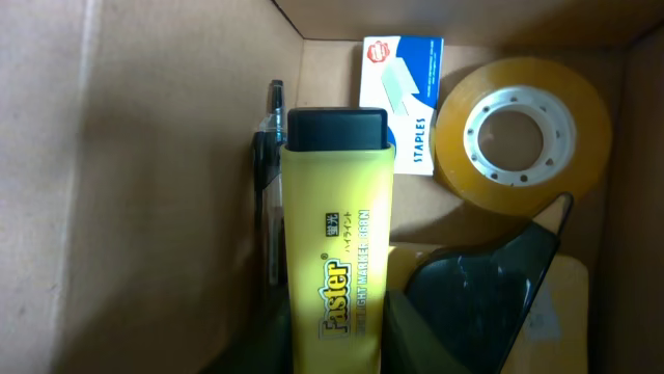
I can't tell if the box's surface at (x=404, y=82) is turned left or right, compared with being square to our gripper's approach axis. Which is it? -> left
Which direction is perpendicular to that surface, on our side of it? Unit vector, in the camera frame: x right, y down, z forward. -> [-0.17, -0.05, -0.98]
